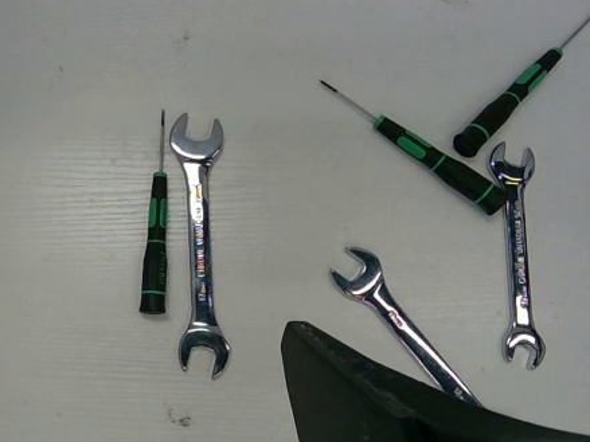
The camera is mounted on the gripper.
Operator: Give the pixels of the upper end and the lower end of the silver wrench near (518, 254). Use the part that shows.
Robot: (512, 141) and (523, 368)
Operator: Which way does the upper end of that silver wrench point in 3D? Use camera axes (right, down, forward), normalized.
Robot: (0.00, -0.97, 0.24)
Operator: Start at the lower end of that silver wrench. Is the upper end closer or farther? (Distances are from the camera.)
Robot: Farther
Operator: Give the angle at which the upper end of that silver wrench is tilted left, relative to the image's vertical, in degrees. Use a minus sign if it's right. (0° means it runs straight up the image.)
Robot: 3
